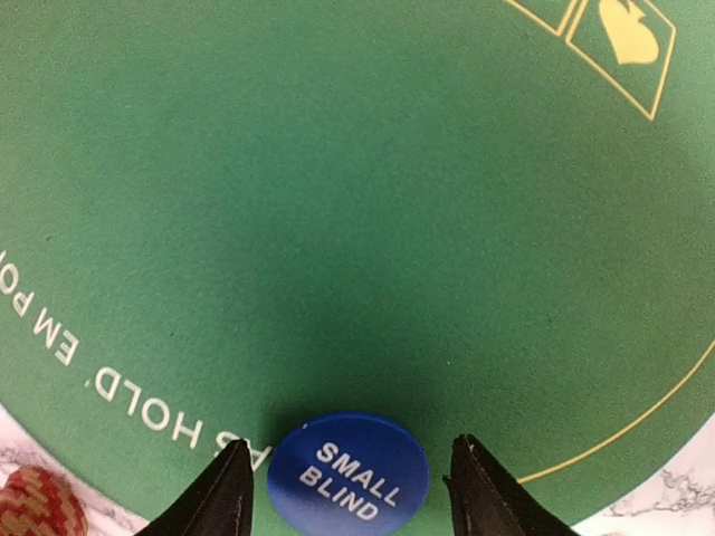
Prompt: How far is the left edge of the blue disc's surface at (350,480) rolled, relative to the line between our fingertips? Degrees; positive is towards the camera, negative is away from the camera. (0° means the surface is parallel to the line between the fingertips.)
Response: 2

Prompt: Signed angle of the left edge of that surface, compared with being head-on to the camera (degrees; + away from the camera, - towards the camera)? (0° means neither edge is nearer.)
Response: -2

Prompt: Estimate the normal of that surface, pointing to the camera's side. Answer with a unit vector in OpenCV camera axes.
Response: (0.05, 0.06, -1.00)

